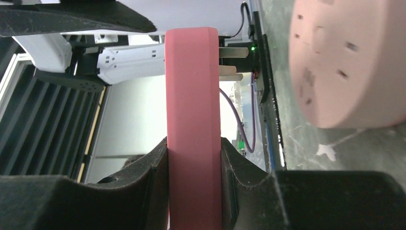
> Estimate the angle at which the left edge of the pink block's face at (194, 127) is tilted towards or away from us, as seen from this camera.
Away by 2 degrees.
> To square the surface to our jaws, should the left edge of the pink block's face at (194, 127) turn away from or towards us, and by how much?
Turn it away from us by 2 degrees.
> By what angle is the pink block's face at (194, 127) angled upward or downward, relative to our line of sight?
Down by 4 degrees.
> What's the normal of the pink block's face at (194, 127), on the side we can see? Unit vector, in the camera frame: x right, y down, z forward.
x=0.01, y=0.00, z=-1.00
